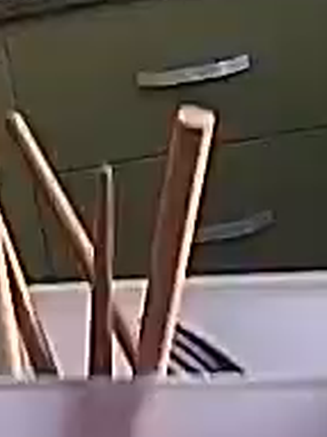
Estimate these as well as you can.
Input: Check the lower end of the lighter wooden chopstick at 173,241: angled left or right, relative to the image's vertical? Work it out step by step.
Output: Ends: lower 150,376; upper 197,107
Result: left
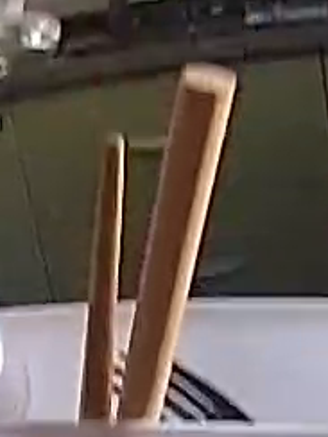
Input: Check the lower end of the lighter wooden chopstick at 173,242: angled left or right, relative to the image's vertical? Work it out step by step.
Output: Ends: lower 137,422; upper 211,65
Result: left
